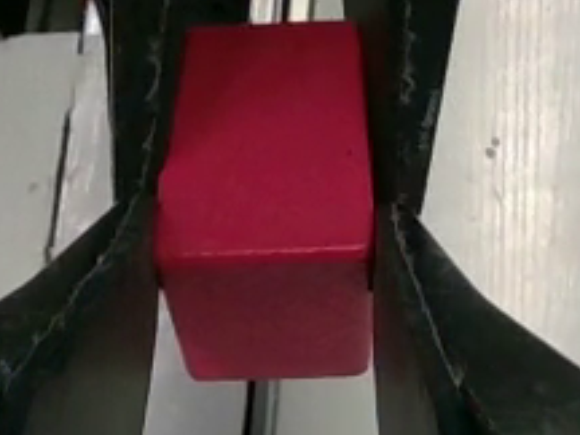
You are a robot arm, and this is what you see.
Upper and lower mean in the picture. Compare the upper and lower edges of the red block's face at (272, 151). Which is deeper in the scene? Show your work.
Normal (right, down, forward): [-0.05, -0.51, -0.86]
Result: upper

